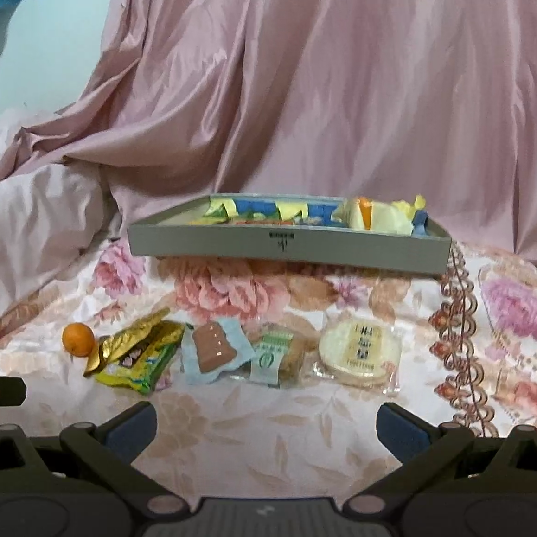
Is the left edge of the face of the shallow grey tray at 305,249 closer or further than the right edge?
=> further
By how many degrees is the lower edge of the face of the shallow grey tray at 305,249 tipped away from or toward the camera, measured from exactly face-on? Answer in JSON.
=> {"direction": "away", "degrees": 24}
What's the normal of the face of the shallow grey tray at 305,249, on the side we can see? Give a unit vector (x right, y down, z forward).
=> x=-0.22, y=0.45, z=-0.87
